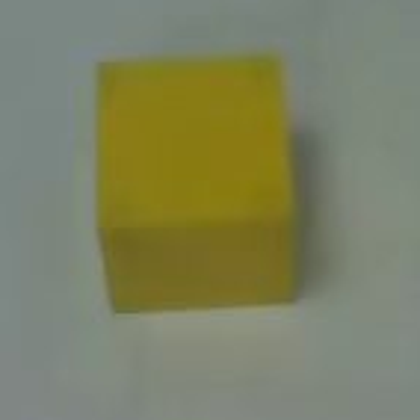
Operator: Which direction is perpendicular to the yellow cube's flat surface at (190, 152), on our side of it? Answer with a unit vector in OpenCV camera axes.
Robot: [-0.04, -0.50, -0.86]
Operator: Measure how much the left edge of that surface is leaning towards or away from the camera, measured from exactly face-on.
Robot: Away by 3°.
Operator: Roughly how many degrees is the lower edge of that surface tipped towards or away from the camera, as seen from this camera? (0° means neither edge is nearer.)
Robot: Towards by 32°.
